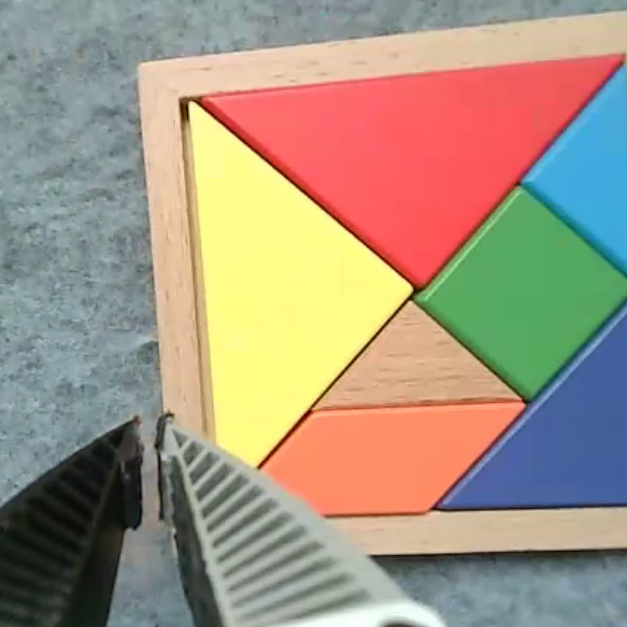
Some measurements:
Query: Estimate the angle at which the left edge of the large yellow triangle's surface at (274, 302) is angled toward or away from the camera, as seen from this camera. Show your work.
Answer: Normal (right, down, forward): x=0.08, y=-0.02, z=-1.00
Result: 1 degree toward
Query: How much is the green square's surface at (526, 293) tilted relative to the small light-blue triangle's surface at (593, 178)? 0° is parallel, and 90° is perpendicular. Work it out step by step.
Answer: Normal (right, down, forward): x=0.10, y=-0.01, z=-0.99
Other normal: x=0.11, y=-0.02, z=-0.99
Result: 1 degree
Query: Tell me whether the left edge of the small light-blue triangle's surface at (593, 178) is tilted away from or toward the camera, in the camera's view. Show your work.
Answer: Normal (right, down, forward): x=0.11, y=-0.02, z=-0.99
Result: toward
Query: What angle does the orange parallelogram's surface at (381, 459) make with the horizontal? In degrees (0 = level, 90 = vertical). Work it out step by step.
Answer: Normal (right, down, forward): x=0.12, y=0.00, z=-0.99
Up: x=0.06, y=-0.02, z=-1.00
Result: 3 degrees
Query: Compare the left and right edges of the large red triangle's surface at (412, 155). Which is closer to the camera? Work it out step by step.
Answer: Normal (right, down, forward): x=0.11, y=-0.03, z=-0.99
Result: left
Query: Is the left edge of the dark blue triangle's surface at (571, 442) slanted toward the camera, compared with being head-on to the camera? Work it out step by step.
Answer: Normal (right, down, forward): x=0.11, y=0.02, z=-0.99
Result: yes
